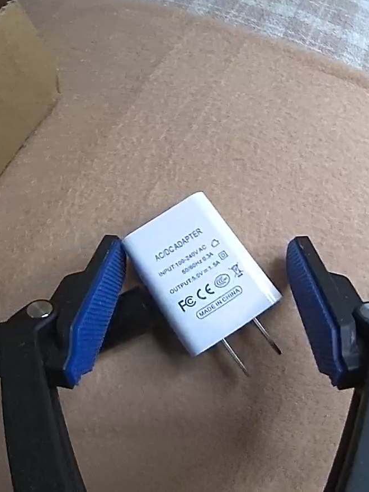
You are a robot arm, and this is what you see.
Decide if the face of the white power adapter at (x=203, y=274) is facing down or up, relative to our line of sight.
up
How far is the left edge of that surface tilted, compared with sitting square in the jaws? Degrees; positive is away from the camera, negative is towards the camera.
3
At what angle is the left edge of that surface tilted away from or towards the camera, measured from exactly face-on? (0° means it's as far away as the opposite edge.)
3° away from the camera
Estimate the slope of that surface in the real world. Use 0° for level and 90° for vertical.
3°
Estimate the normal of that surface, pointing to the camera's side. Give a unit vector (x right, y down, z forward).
[-0.10, -0.27, -0.96]
